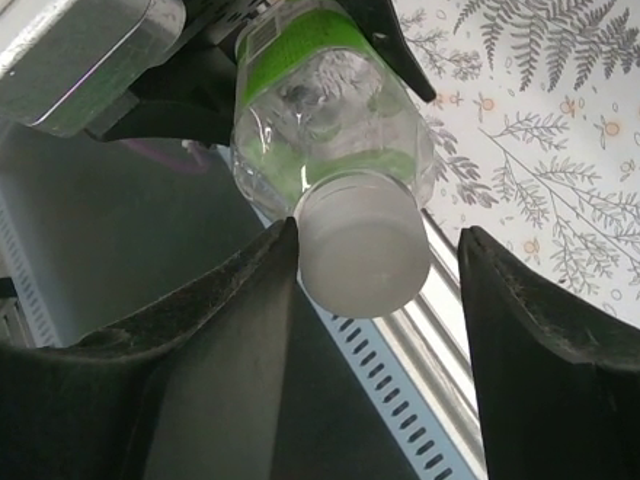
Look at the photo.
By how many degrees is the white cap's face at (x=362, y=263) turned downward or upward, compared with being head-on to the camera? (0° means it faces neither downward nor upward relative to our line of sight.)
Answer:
Down by 32 degrees
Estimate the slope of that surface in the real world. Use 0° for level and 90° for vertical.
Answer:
45 degrees
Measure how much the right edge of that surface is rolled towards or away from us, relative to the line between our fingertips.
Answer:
Away by 6 degrees
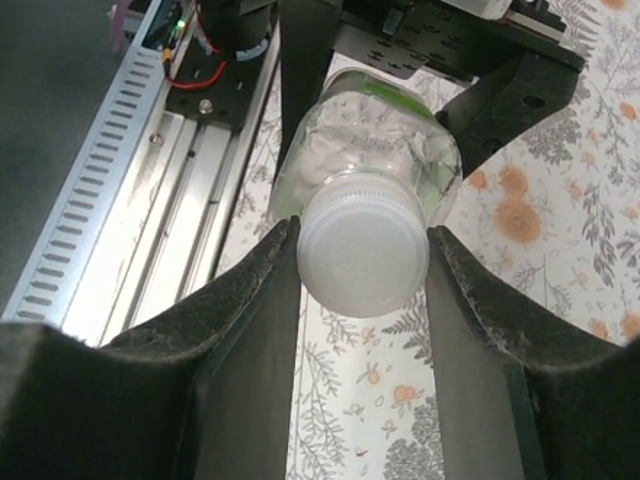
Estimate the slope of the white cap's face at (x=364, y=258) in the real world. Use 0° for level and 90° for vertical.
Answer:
40 degrees
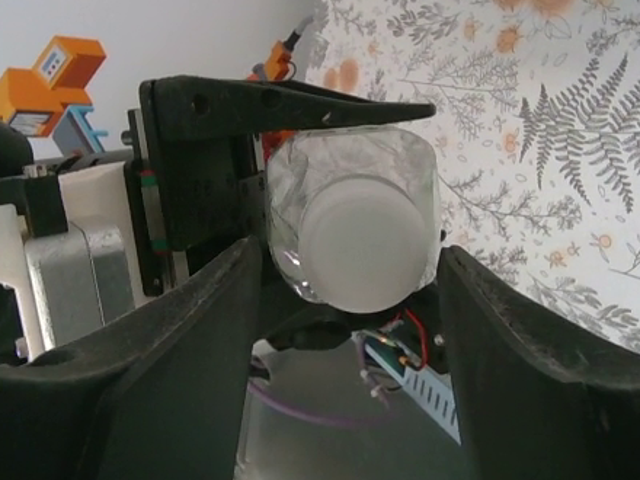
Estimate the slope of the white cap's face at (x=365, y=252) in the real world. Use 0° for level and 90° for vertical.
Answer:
53 degrees
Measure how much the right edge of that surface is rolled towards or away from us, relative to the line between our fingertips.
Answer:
Towards by 5 degrees
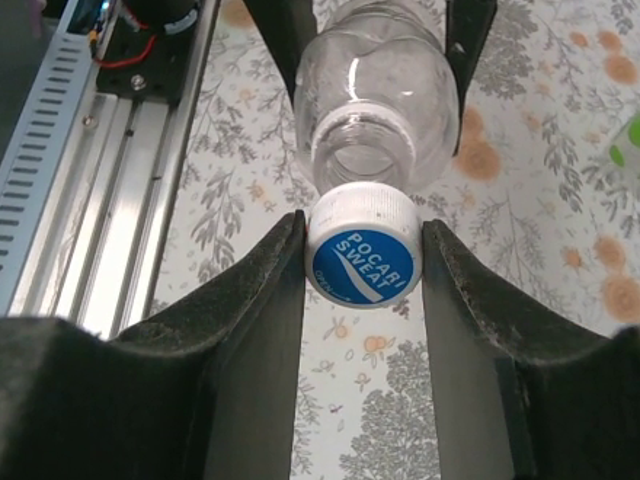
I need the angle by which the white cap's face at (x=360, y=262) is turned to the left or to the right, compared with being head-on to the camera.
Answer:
0 degrees
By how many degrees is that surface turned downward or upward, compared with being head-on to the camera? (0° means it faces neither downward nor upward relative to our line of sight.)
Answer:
Down by 38 degrees
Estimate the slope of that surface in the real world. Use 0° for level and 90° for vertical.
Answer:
58 degrees
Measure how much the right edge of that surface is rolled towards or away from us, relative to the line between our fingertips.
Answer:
Away by 1 degree
